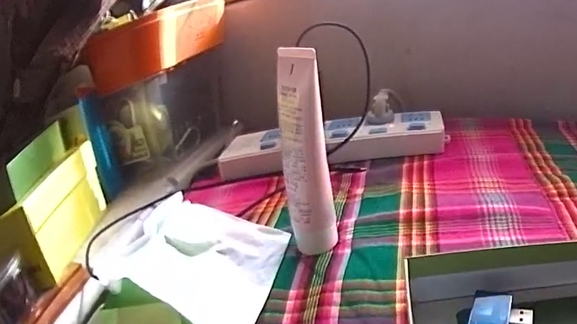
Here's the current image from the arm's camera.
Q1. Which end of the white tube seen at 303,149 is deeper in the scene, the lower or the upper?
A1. Lower.

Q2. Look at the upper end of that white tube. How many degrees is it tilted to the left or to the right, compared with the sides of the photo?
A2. Left by 6 degrees.

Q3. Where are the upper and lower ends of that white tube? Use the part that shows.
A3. 297,44 and 319,253

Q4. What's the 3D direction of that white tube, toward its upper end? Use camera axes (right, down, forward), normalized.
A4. x=-0.17, y=-0.93, z=-0.33

